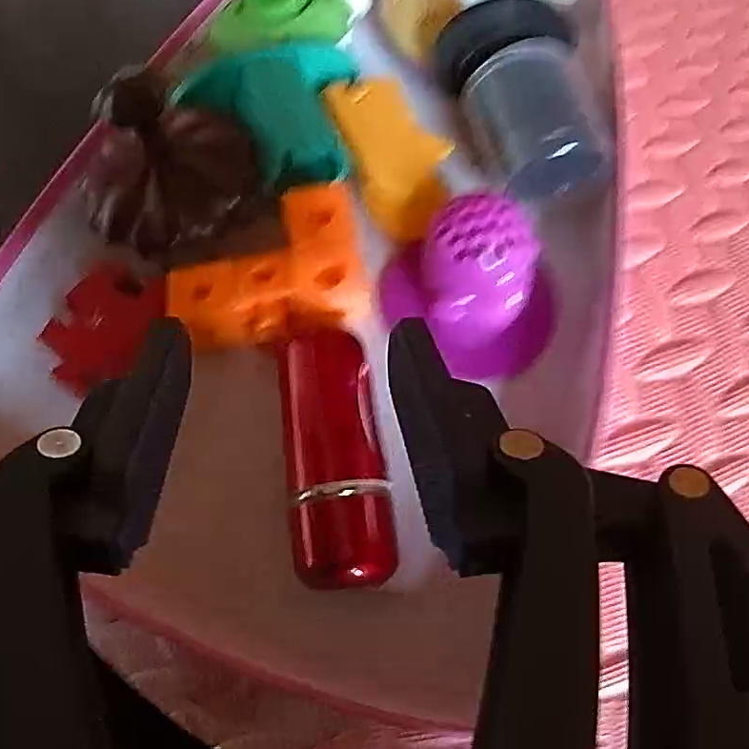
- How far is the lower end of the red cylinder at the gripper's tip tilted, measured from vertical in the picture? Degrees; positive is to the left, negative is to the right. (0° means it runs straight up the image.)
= -9
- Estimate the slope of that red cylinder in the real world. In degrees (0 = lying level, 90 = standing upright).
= 6 deg
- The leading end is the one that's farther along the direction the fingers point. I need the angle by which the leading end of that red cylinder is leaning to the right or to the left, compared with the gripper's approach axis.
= To the left by 6 deg
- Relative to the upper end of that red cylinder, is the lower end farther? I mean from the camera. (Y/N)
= N
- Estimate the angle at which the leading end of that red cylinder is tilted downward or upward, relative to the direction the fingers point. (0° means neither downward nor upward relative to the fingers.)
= Upward by 27 deg
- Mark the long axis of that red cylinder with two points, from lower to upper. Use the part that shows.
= (353, 589) and (311, 317)
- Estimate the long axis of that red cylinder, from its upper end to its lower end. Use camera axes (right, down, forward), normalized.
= (0.19, 0.87, -0.46)
